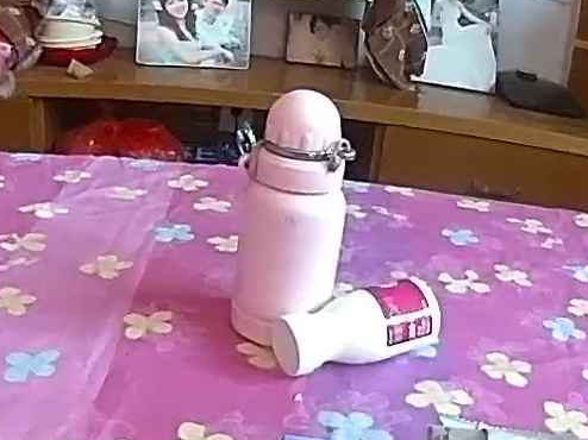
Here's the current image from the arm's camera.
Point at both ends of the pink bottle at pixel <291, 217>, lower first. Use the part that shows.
<269, 345> and <310, 89>
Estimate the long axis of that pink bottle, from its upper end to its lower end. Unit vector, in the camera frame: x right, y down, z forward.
x=-0.16, y=0.95, z=0.25
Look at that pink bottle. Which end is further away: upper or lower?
Lower.
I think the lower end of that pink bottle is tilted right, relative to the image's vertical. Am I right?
No.
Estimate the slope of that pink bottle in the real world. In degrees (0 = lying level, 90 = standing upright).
83 deg.
